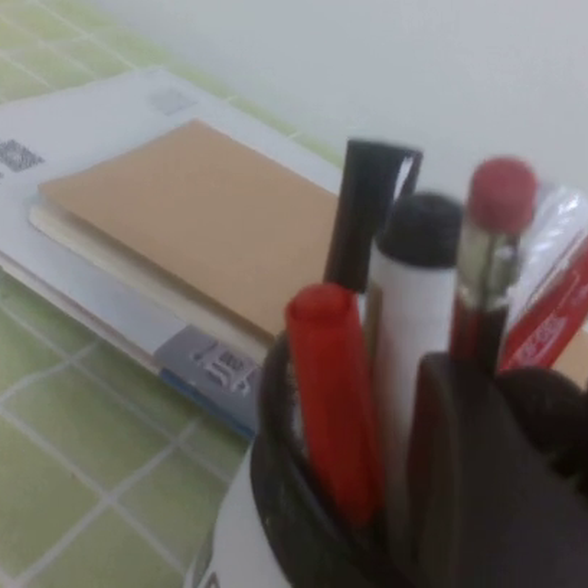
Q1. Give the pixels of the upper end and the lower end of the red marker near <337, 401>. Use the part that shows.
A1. <319, 284> and <357, 525>

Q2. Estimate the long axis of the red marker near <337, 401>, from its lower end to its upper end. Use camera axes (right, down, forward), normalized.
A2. (-0.15, -0.99, -0.05)

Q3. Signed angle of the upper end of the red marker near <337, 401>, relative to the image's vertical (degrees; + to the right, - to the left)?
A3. -9

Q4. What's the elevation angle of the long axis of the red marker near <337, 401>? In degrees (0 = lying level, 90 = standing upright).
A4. 47°

